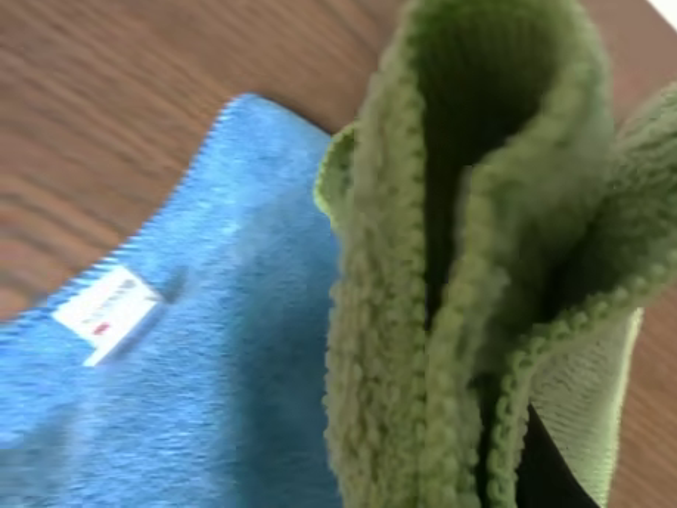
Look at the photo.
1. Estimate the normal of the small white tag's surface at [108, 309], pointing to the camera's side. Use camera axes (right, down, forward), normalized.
[0.18, -0.15, -0.97]
